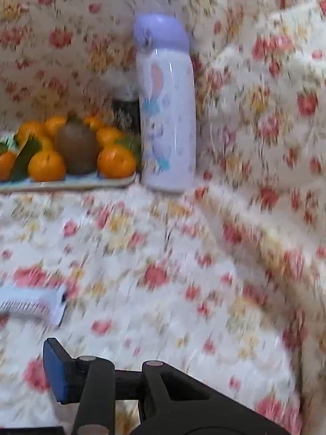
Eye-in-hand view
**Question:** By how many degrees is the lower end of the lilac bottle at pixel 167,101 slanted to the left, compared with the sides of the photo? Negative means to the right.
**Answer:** -3

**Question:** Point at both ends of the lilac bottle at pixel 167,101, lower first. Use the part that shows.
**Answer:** 166,191 and 157,14

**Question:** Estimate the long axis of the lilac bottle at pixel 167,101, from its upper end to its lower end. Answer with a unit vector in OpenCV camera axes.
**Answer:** (-0.11, 0.94, 0.33)

